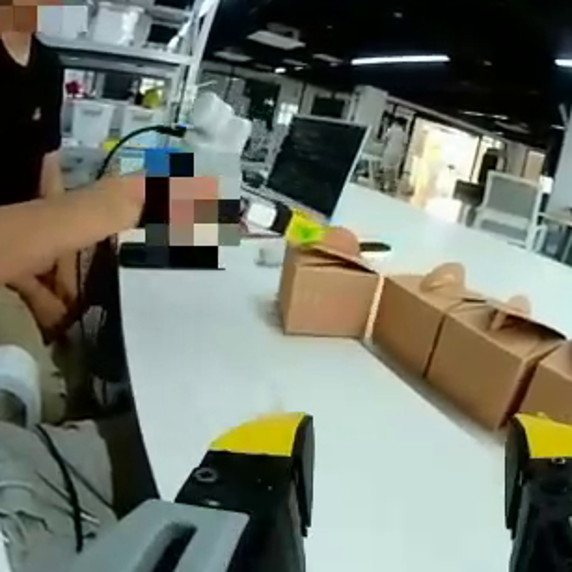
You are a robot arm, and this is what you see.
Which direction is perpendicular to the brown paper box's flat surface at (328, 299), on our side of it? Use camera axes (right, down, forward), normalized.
[0.12, 0.46, -0.88]
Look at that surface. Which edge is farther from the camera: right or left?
right
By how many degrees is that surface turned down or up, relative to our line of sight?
30° down
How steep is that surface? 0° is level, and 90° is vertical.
86°
